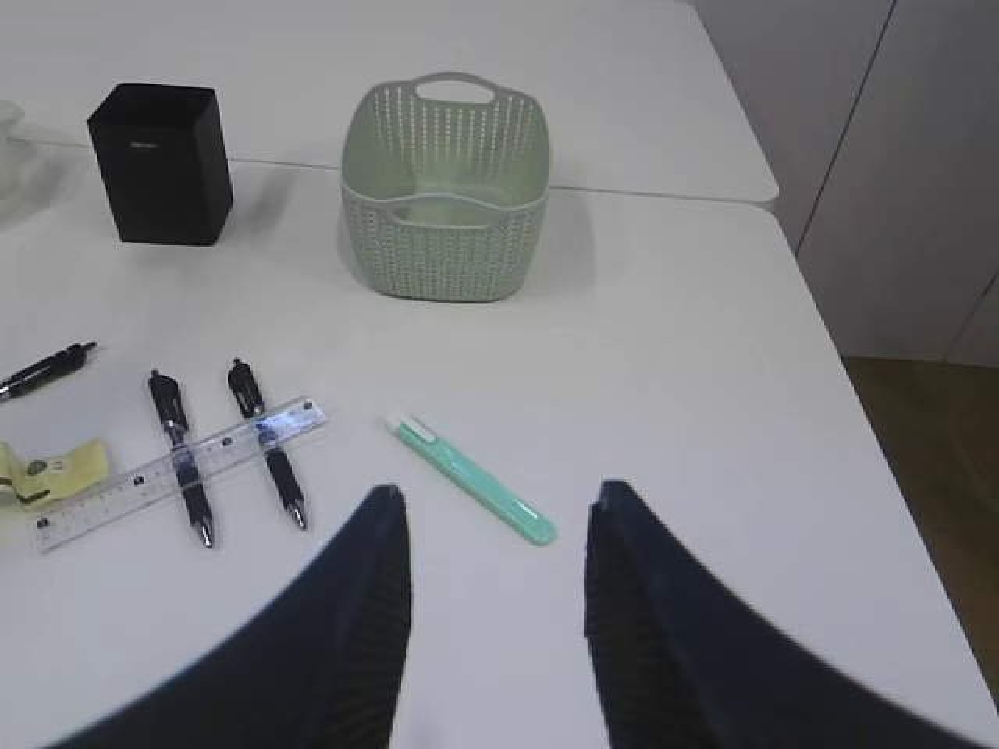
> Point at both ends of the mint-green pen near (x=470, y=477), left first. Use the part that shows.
(x=390, y=413) and (x=552, y=543)
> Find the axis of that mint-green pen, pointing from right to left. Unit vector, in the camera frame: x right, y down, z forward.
x=-0.74, y=-0.52, z=0.41
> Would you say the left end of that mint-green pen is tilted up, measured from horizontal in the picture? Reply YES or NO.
YES
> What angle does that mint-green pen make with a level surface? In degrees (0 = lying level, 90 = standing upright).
3°.
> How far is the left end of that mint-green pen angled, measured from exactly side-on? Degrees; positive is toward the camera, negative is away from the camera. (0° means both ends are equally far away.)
-22
